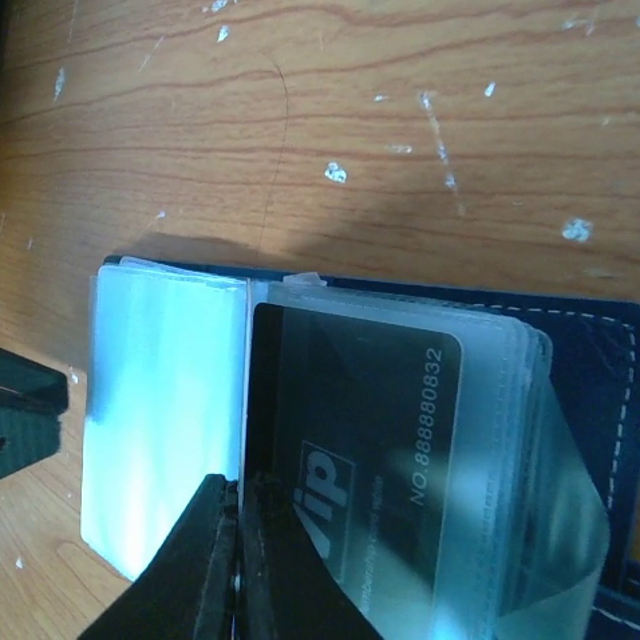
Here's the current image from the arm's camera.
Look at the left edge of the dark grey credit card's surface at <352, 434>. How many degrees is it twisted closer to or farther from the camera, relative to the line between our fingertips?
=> 38 degrees farther
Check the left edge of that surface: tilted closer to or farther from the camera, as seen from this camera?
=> Farther
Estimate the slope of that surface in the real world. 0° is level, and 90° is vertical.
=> 6 degrees
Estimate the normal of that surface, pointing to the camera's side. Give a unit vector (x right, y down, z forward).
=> x=-0.51, y=-0.02, z=-0.86
